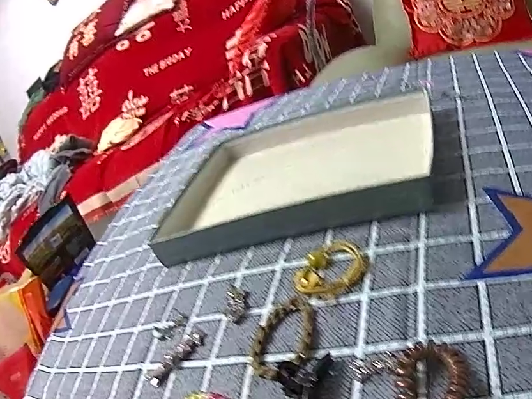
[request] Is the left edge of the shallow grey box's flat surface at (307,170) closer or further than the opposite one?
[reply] further
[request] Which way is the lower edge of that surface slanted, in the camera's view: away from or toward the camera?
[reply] toward
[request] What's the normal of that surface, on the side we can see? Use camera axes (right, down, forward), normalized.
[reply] (-0.41, -0.79, -0.45)
